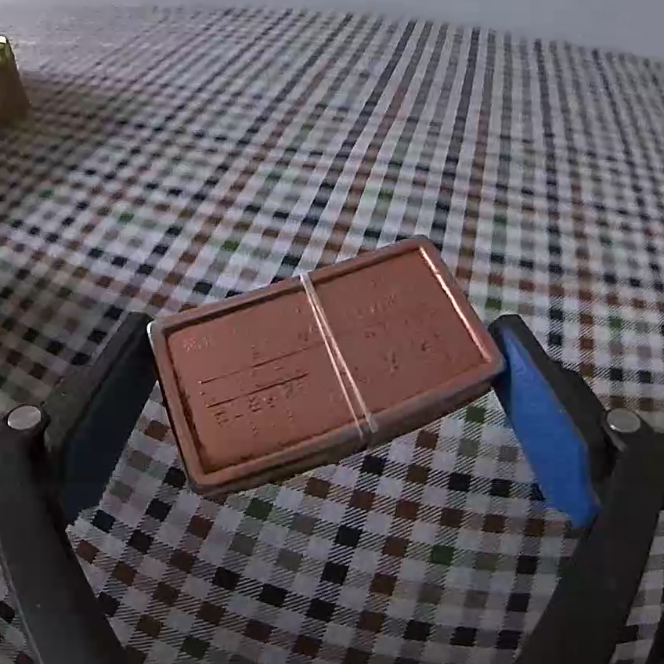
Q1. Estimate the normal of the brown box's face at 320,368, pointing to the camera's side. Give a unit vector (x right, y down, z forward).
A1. x=0.00, y=-0.42, z=-0.91

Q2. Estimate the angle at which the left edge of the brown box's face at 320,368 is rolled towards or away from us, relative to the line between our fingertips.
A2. 1° away

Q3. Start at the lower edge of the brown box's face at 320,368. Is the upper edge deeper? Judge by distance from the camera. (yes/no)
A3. yes

